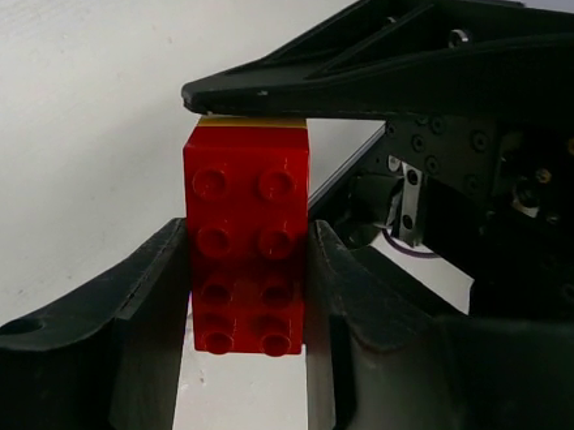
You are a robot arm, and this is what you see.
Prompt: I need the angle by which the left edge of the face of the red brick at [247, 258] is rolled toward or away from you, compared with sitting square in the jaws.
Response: 1° toward me

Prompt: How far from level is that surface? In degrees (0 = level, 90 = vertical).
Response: 46°

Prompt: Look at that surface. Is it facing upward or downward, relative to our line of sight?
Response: Downward

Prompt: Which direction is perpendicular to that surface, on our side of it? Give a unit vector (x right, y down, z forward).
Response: (0.05, 0.42, -0.90)

